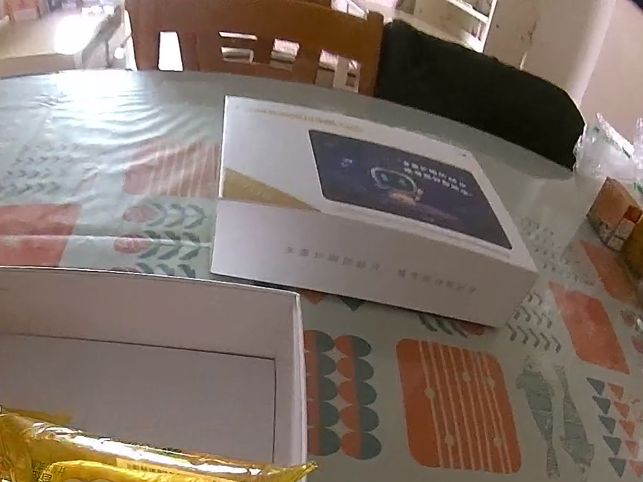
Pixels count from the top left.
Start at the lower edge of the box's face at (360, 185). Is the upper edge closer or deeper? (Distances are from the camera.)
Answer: Deeper.
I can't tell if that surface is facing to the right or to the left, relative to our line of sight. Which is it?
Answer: Right.
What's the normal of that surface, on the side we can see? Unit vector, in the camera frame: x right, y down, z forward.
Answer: x=0.25, y=-0.75, z=-0.61
